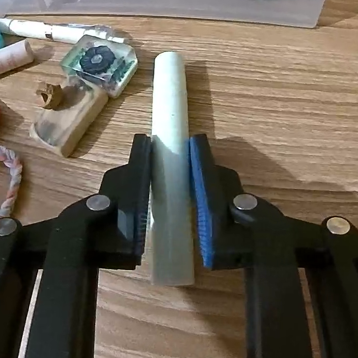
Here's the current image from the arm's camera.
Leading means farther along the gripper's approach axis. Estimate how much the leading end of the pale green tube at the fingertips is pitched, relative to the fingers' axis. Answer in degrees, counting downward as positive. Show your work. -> Ends: upper column 169, row 51; lower column 170, row 285
Axis, lower to upper (right, down, forward): x=-0.02, y=-0.95, z=0.30
Fingers: x=-0.04, y=-0.58, z=0.81
Result: -37
